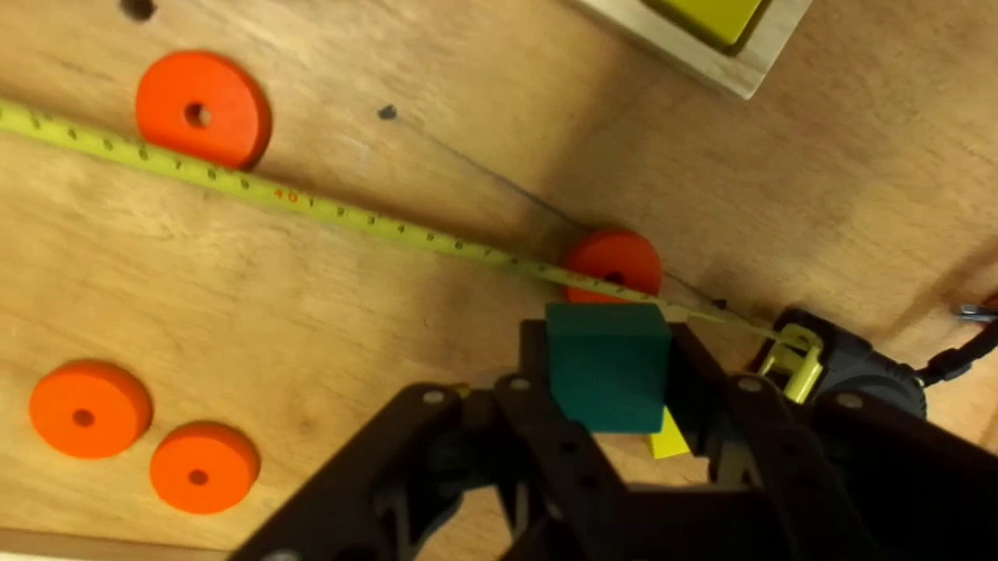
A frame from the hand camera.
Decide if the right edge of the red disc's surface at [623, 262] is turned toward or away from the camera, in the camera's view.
Away.
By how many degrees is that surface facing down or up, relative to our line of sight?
Down by 18 degrees.
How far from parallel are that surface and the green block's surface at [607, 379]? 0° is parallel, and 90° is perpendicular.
6 degrees.
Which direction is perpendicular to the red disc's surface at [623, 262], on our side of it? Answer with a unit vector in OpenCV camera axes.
[0.12, 0.32, -0.94]
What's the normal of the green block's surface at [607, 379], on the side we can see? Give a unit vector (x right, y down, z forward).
[0.02, 0.35, -0.94]
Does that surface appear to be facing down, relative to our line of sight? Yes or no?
Yes.
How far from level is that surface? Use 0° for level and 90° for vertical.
5 degrees.
